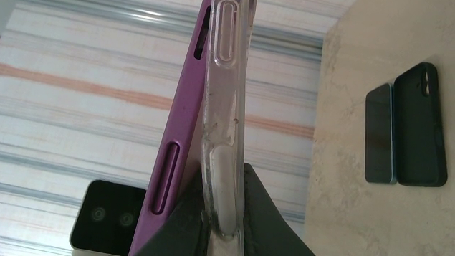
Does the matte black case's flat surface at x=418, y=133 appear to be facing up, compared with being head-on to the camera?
yes
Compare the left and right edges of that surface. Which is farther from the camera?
left
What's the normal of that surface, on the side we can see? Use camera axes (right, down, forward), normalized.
[-0.98, -0.19, -0.06]
